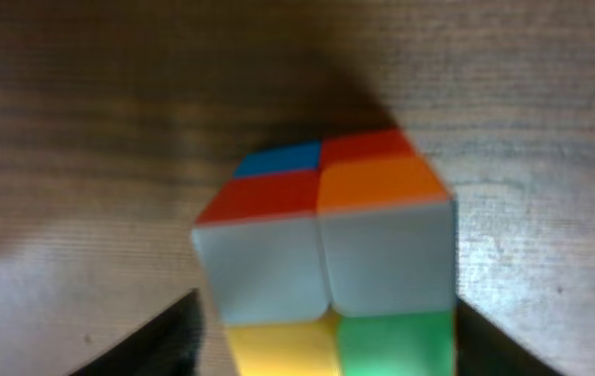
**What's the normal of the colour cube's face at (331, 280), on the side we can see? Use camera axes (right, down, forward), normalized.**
[-0.12, 0.35, -0.93]

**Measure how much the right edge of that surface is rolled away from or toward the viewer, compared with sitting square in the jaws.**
toward by 5°

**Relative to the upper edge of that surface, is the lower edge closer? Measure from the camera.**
no

